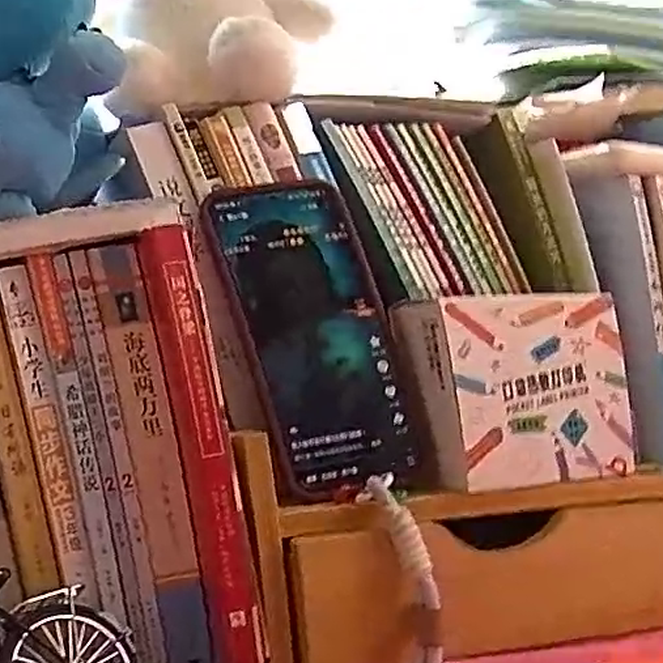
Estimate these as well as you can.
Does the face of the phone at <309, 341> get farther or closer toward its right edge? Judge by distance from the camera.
farther

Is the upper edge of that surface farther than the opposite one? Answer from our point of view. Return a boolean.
true

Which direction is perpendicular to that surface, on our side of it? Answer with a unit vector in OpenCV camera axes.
x=0.31, y=-0.30, z=-0.90

